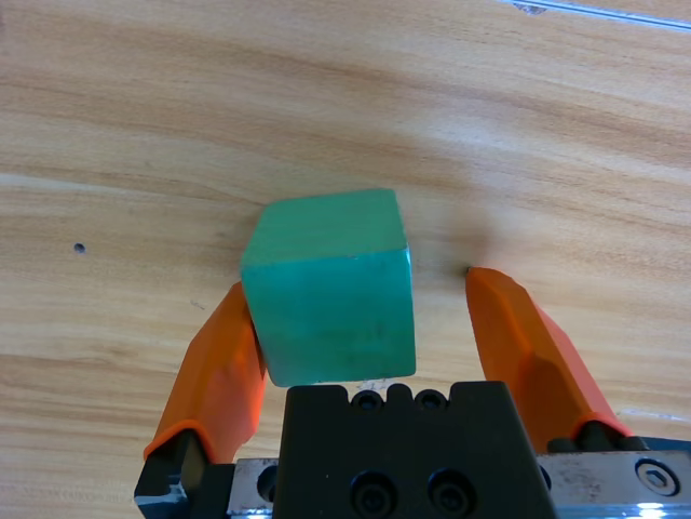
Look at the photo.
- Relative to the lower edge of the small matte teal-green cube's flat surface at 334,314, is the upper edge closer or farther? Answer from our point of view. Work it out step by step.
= Normal (right, down, forward): (0.00, 0.47, -0.88)
Result: Closer.
